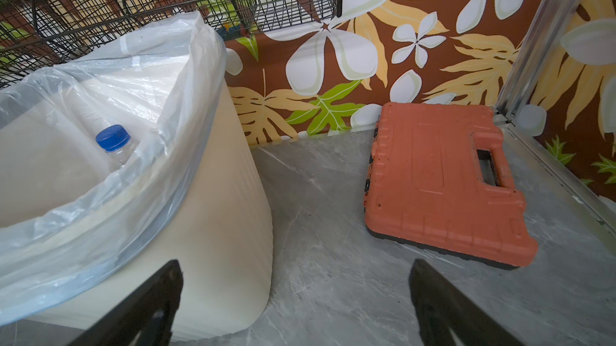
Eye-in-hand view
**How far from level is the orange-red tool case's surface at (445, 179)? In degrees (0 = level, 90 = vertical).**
1 degree

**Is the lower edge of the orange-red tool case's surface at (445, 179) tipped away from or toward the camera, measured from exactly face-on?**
toward the camera

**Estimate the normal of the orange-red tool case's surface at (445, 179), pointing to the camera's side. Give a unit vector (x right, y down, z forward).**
x=-0.16, y=-0.62, z=-0.77

